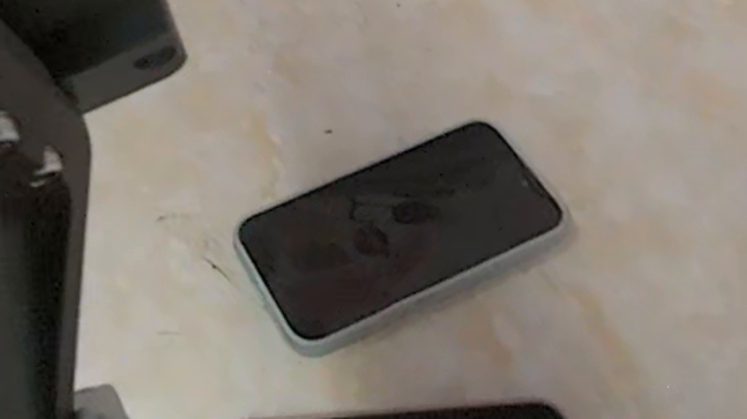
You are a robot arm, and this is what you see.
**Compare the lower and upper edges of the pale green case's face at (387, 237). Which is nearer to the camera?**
lower

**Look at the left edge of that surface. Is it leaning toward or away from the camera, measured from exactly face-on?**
toward

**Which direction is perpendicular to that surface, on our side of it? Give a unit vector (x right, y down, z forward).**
x=0.11, y=-0.61, z=-0.79

